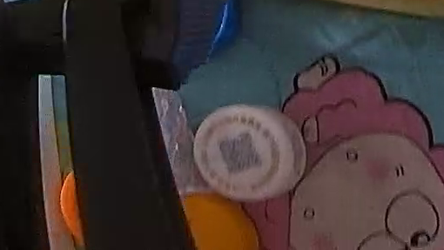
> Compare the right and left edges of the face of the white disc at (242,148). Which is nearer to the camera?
the right edge
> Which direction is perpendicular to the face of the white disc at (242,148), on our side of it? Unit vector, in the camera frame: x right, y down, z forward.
[-0.41, -0.02, -0.91]
